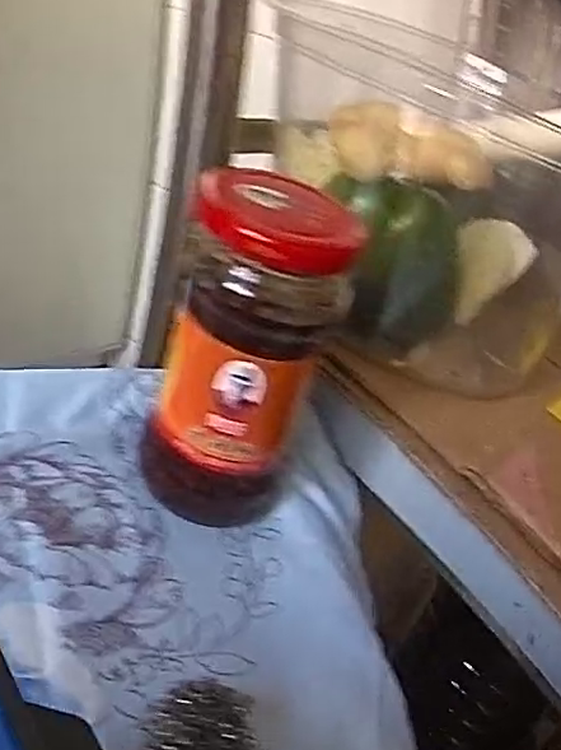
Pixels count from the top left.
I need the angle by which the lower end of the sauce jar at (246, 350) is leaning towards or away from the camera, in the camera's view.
away from the camera by 32°
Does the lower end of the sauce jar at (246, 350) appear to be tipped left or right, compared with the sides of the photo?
left
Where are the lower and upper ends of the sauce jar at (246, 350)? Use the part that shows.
(194, 521) and (284, 176)
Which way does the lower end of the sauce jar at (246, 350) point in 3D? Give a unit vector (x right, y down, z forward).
(-0.27, 0.81, 0.52)
